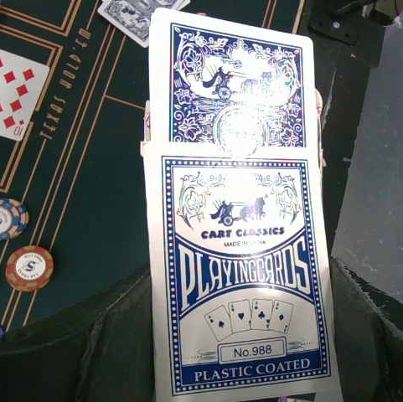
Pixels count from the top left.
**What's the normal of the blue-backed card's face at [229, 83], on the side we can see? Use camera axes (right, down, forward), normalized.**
[0.16, -0.18, -0.97]

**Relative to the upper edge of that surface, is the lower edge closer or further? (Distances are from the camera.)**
closer

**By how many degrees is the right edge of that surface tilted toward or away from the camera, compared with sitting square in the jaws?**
19 degrees away

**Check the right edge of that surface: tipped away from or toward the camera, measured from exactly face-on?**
away

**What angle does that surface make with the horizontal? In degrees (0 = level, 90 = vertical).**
5 degrees

